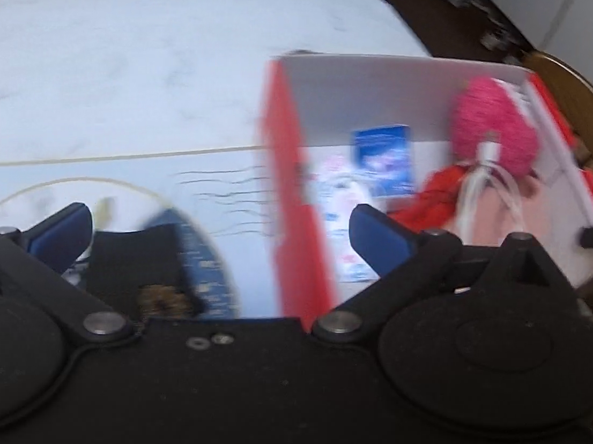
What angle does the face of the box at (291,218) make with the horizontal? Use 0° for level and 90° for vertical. 89 deg
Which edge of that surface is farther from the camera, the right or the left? Left
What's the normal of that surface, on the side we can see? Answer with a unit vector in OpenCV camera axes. [-0.96, 0.06, -0.26]
